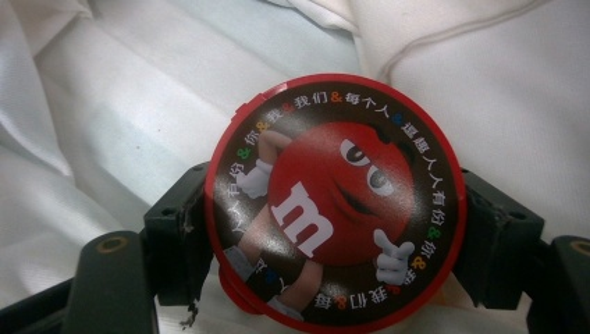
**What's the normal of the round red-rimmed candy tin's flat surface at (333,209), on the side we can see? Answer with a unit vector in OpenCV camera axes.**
x=-0.03, y=-0.11, z=-0.99

